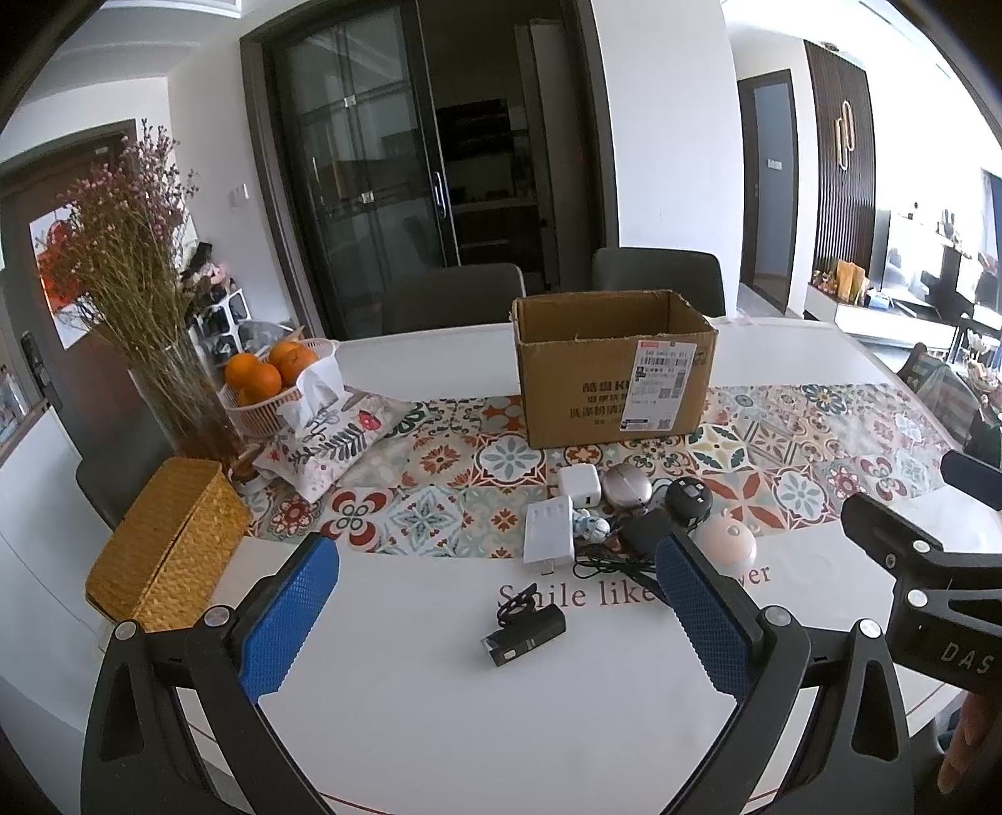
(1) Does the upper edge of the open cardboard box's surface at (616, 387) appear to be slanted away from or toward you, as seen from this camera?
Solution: toward
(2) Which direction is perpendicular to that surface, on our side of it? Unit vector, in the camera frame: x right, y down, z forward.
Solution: (0.01, 0.59, -0.81)
